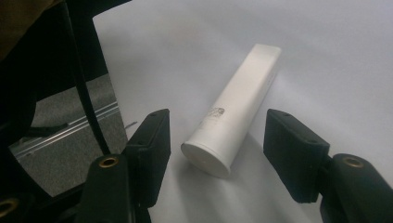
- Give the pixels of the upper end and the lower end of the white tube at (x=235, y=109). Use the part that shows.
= (x=272, y=44) and (x=200, y=169)
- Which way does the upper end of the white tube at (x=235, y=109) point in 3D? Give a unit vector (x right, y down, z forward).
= x=0.50, y=-0.69, z=0.52
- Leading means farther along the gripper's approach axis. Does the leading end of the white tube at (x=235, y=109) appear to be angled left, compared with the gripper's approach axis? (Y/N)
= N
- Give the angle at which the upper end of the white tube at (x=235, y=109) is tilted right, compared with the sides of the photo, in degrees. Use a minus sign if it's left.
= 30
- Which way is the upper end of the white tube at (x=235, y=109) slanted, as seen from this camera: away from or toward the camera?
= Away from the camera
